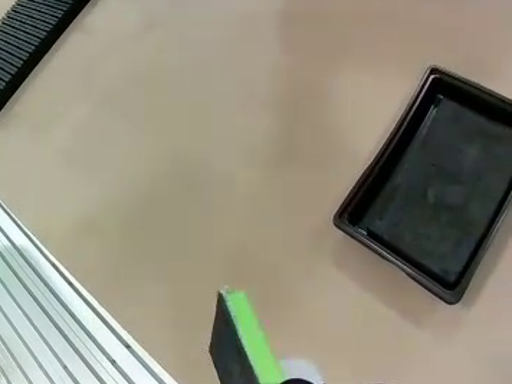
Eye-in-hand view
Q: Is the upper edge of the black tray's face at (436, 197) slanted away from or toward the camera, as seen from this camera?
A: away
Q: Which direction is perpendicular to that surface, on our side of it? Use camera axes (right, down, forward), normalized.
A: x=-0.30, y=-0.45, z=-0.84
